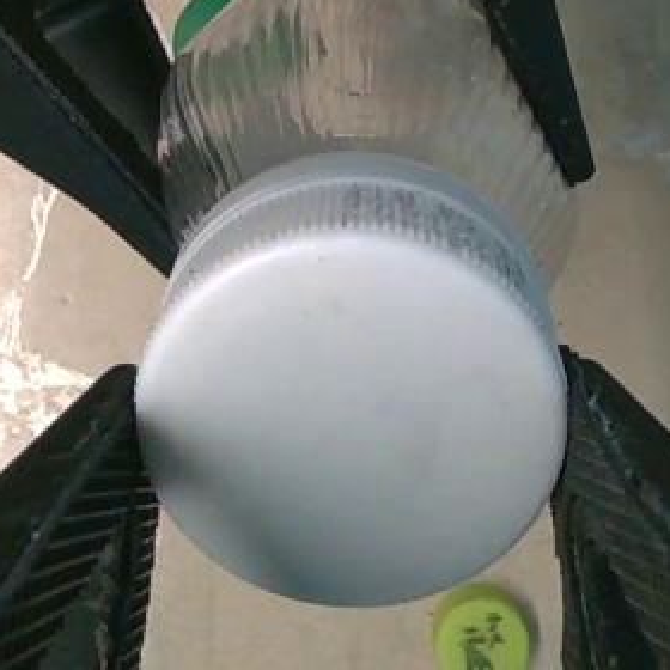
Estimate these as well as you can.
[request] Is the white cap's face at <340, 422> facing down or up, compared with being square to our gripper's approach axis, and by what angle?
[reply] up by 16 degrees
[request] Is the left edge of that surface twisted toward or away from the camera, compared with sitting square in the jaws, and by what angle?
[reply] away from the camera by 3 degrees
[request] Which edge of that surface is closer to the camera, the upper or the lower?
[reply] the upper edge
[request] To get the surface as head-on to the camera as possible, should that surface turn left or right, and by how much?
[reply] turn it right by 4 degrees
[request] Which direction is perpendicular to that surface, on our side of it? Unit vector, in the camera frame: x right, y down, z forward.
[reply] (-0.07, 0.45, -0.89)
